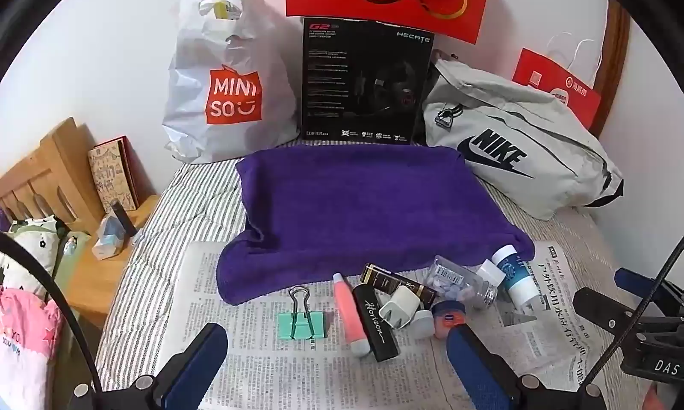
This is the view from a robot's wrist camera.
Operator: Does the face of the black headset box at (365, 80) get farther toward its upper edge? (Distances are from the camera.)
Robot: No.
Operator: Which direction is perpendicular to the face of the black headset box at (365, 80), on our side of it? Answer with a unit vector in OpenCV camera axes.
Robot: [0.04, 0.68, -0.74]
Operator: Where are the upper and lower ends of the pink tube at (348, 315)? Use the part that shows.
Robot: (335, 273) and (361, 356)
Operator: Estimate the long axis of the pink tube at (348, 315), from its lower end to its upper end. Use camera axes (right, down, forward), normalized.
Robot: [-0.27, -0.67, 0.69]
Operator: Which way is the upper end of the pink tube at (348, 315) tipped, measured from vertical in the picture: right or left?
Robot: Left.
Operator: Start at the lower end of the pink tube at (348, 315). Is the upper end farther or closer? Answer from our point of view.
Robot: Farther.
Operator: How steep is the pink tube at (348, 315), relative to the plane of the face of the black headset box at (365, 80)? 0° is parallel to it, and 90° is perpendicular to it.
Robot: 77°.
